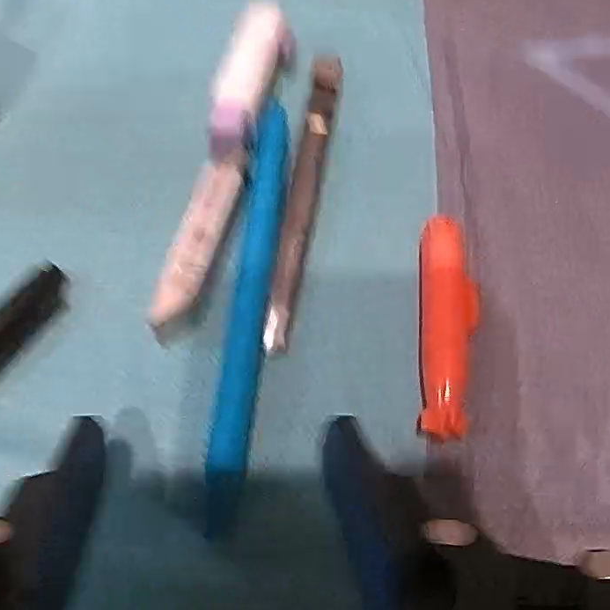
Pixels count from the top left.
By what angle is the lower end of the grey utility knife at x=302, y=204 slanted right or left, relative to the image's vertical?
11° left
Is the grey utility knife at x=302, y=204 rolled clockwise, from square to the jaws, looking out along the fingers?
yes
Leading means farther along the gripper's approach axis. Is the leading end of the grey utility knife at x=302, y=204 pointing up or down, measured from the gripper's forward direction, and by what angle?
49° up
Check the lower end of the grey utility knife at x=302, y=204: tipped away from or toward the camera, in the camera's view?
toward
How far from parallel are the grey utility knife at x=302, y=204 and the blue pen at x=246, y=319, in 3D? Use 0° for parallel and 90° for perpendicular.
5°
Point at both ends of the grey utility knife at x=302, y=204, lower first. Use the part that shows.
x=270, y=352 and x=329, y=57
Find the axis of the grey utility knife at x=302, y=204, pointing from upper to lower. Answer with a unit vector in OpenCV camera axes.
[-0.17, 0.88, -0.44]
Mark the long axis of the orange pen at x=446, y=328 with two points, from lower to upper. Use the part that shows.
x=441, y=443 and x=444, y=214
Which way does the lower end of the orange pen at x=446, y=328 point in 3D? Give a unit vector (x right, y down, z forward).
[-0.11, 0.89, -0.43]
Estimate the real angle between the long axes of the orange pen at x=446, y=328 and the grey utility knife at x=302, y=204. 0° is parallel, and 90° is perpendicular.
3°
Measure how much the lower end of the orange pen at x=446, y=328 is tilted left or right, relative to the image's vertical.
1° left
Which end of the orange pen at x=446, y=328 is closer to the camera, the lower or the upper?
lower
